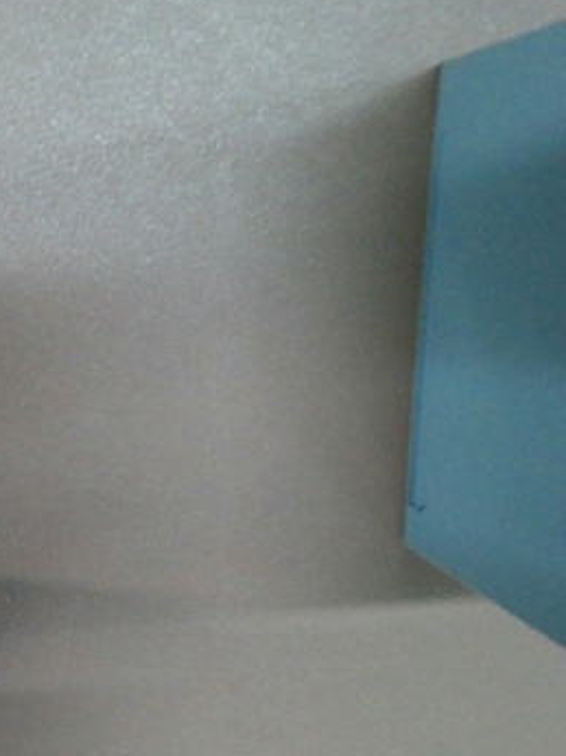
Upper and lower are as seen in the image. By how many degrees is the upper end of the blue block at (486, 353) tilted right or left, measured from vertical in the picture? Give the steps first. Ends: upper (500, 41); lower (475, 634)
Result: 2 deg right
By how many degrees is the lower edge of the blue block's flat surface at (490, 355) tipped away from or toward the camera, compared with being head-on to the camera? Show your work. Normal (right, down, forward): [-0.93, 0.06, -0.36]
Result: 4 deg away from the camera
